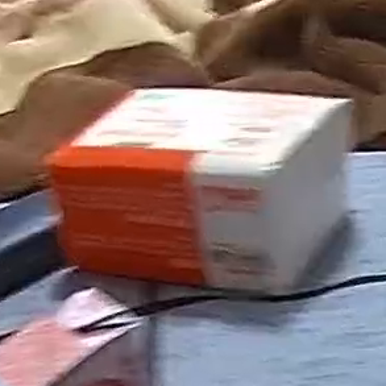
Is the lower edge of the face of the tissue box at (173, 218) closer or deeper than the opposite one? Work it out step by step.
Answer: Normal (right, down, forward): (-0.47, 0.47, -0.75)
Result: Deeper
